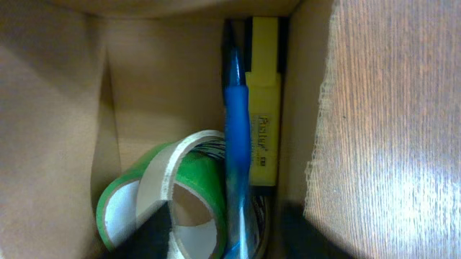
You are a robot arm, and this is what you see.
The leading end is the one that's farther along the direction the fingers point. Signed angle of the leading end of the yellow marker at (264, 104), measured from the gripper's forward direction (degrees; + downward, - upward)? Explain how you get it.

Ends: upper (265, 17); lower (263, 186)
Axis, lower to upper (right, down, forward): (-0.02, -0.98, -0.17)
Fingers: (0.01, -0.44, 0.90)
Result: -74

